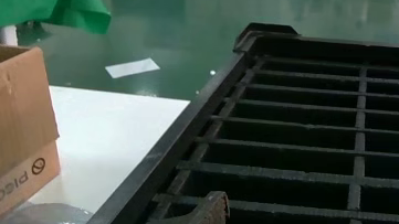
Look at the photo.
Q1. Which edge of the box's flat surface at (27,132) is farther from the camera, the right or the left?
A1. Right.

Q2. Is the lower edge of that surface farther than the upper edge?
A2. Yes.

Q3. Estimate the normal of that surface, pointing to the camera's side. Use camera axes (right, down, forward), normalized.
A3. [0.91, 0.16, -0.39]

